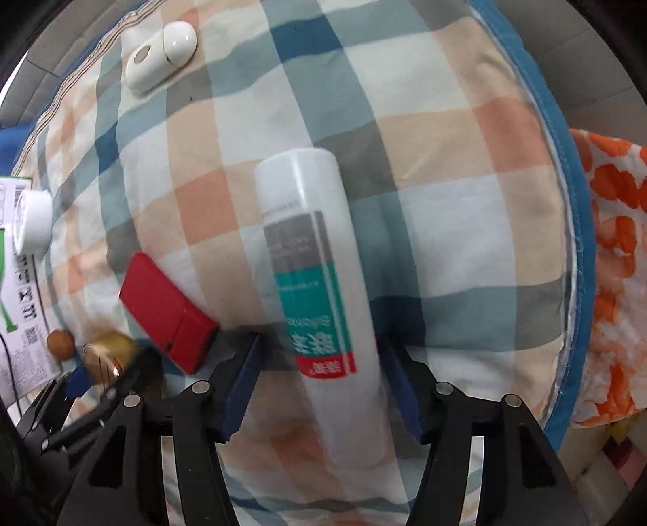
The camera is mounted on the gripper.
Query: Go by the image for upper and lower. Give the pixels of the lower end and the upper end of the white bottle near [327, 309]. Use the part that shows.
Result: [362, 467] and [292, 149]
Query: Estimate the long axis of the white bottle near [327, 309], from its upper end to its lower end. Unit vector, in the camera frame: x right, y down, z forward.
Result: (0.21, 0.97, 0.08)
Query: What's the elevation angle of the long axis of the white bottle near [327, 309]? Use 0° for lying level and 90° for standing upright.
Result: 1°
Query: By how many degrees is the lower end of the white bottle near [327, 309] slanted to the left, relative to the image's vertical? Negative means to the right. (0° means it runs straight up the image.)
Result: -13
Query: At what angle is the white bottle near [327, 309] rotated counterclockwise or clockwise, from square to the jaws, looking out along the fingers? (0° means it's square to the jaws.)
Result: 13° CCW
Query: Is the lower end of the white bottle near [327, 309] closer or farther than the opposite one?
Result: Farther
